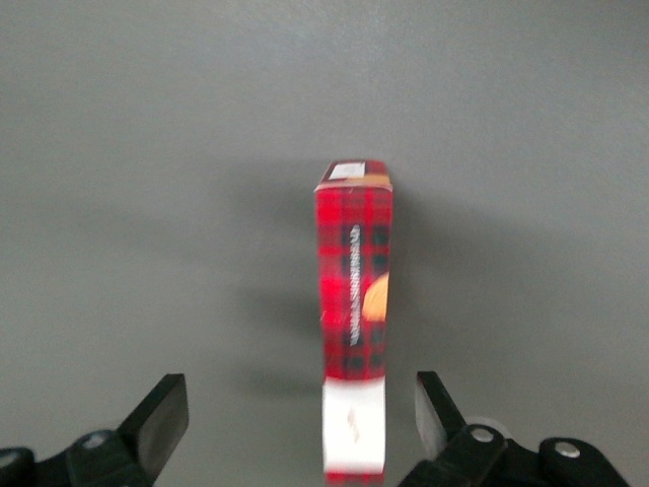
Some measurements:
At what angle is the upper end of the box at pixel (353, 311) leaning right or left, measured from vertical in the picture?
0°

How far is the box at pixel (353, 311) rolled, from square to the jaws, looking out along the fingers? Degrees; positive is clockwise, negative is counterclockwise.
-1

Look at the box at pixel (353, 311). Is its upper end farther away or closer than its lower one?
closer

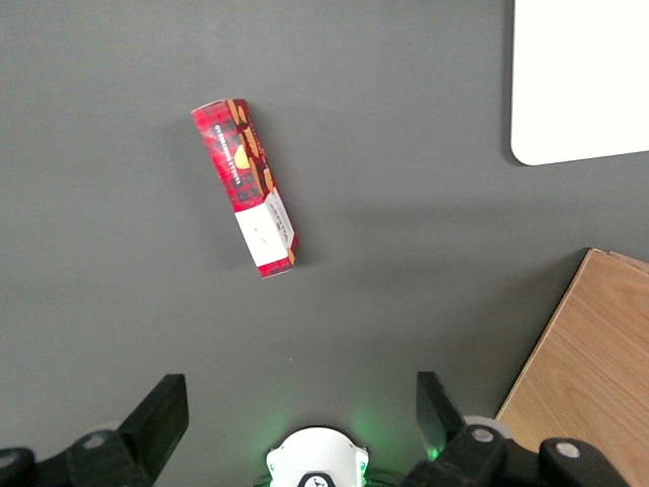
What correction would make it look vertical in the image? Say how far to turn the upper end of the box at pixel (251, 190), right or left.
turn it right by 21°

